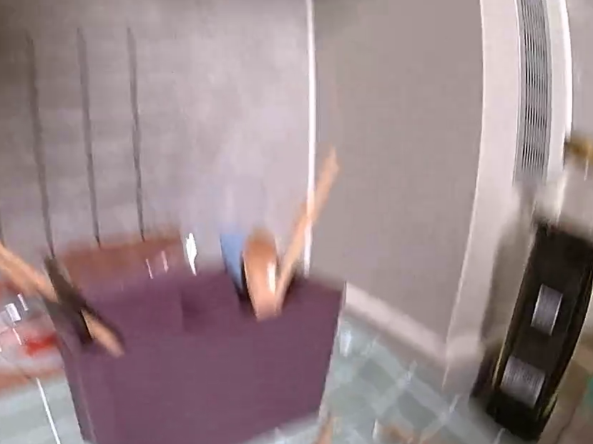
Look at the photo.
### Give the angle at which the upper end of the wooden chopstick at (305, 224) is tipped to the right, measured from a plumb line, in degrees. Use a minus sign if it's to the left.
21

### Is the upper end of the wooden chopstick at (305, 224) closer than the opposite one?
No

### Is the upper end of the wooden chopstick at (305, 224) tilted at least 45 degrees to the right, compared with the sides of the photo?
No

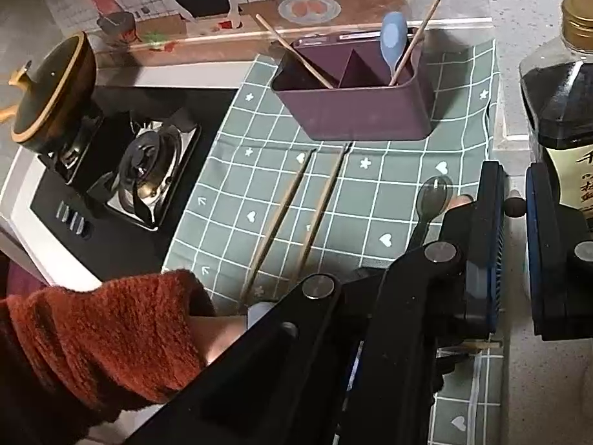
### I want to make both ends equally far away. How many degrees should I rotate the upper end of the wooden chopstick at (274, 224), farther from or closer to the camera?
Turn it 8 degrees closer to the camera

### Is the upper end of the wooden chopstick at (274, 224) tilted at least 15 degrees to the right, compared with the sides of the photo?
Yes

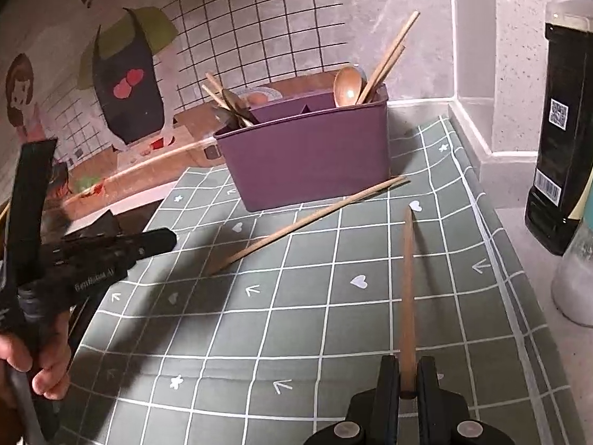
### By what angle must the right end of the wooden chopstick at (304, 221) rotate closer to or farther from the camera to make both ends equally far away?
Turn it 8 degrees closer to the camera

